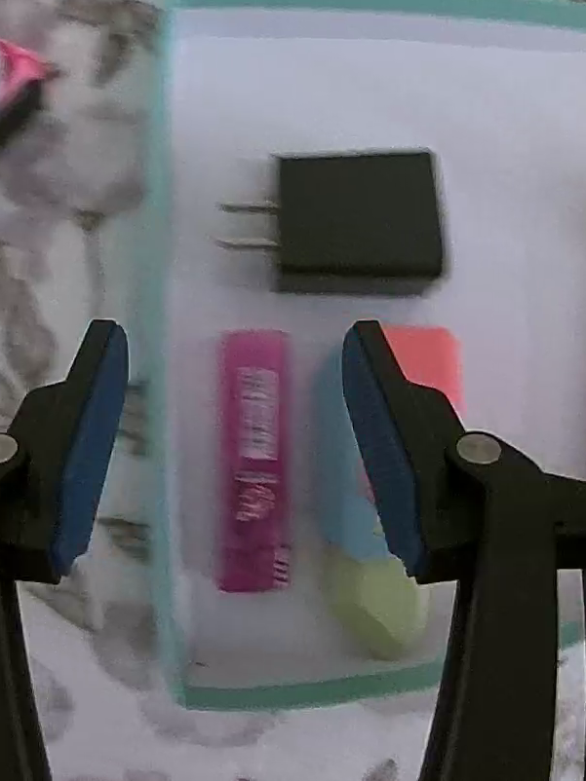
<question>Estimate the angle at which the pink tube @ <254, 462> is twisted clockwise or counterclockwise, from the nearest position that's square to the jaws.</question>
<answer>clockwise by 1 deg</answer>
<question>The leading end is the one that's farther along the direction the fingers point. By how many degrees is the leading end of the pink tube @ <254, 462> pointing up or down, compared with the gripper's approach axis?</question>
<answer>up by 51 deg</answer>
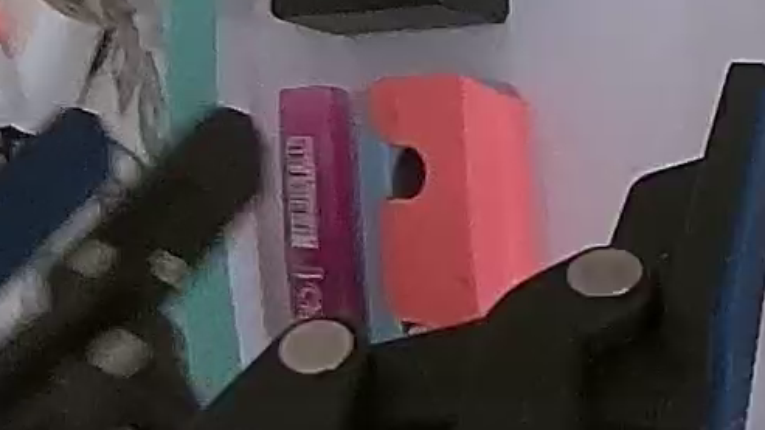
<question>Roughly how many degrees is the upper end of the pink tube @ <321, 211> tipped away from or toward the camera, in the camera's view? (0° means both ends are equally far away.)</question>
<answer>away by 3 deg</answer>
